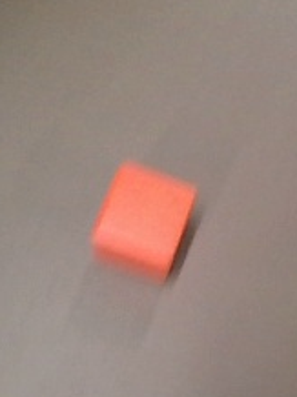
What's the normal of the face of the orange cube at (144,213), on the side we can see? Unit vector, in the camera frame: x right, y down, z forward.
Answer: (0.05, -0.29, -0.95)
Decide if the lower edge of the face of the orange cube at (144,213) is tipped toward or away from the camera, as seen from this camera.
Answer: Toward the camera.
